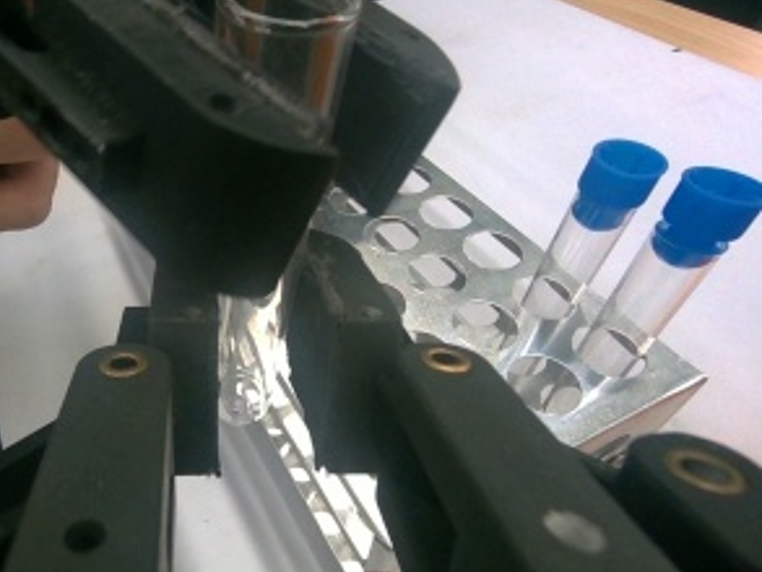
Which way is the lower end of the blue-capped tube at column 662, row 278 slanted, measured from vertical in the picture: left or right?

Left.

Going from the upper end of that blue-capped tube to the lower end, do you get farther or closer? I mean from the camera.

Farther.

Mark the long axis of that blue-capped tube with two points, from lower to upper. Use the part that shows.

column 596, row 371 and column 738, row 173

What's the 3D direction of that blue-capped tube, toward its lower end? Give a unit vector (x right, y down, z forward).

[-0.11, 0.67, 0.73]

